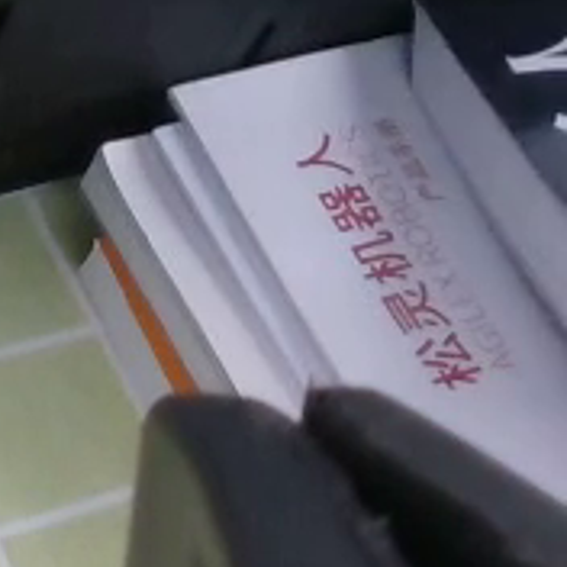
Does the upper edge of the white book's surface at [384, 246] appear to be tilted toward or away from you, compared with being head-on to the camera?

Away.

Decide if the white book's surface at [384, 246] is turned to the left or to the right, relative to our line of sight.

Right.

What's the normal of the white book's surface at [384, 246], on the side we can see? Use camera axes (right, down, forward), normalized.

(0.27, -0.49, -0.83)

